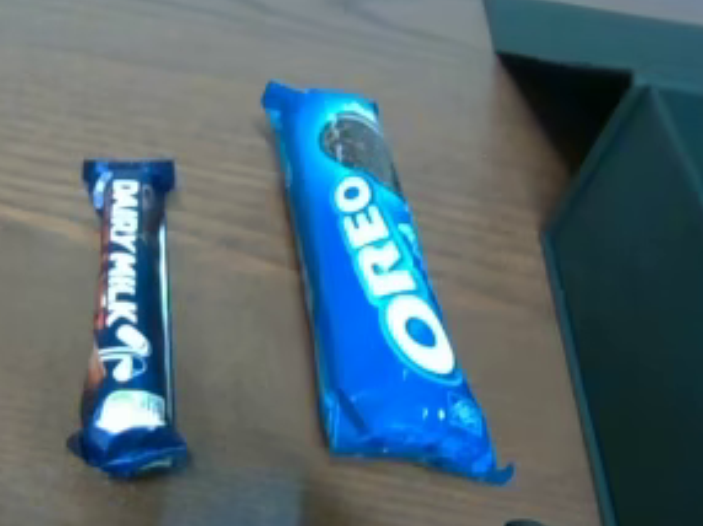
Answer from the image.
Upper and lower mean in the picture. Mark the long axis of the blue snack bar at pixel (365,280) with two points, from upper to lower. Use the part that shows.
(312,69) and (419,499)
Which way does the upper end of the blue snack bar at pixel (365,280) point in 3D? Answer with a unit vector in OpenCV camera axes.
(-0.18, -0.76, 0.62)
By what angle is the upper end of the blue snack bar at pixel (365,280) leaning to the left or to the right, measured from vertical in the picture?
left by 14 degrees
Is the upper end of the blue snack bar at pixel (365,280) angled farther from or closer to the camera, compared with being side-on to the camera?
farther
